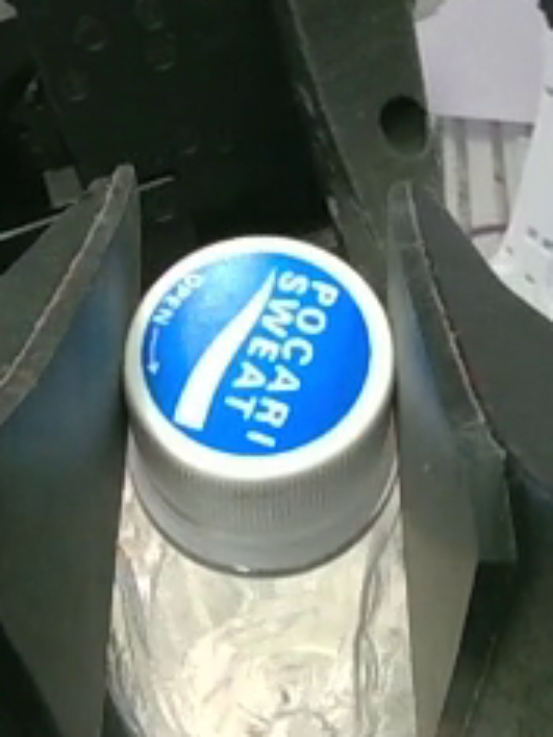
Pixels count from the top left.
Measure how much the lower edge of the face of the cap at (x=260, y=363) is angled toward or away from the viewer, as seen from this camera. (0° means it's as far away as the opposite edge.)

toward by 26 degrees

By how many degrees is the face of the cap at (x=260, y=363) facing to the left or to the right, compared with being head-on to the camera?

left by 3 degrees

